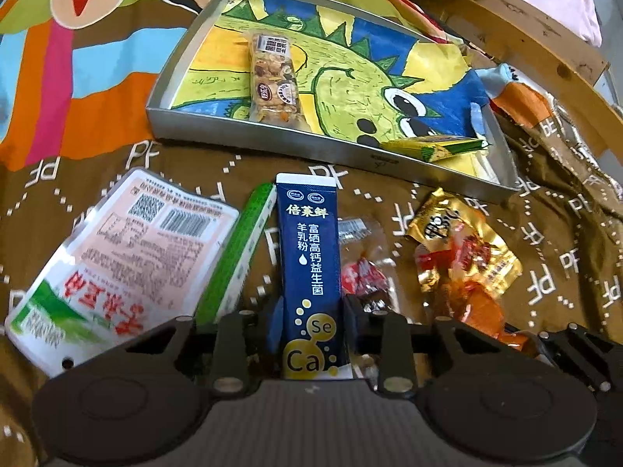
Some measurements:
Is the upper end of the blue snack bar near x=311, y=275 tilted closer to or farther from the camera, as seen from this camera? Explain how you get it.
Ends: upper x=306, y=172; lower x=317, y=378
Axis, lower to upper (right, down, forward): (-0.04, -0.87, 0.48)
Result: Farther from the camera.
